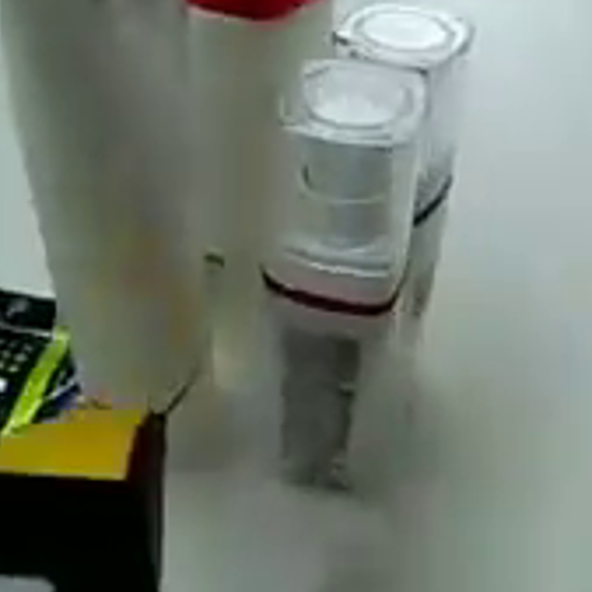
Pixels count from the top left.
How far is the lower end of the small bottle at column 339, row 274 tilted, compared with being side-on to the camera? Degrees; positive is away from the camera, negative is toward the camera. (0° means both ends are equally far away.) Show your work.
Ends: lower column 311, row 484; upper column 369, row 62
Axis, upper to lower (right, down, forward): (-0.07, 0.75, 0.66)
Result: 43
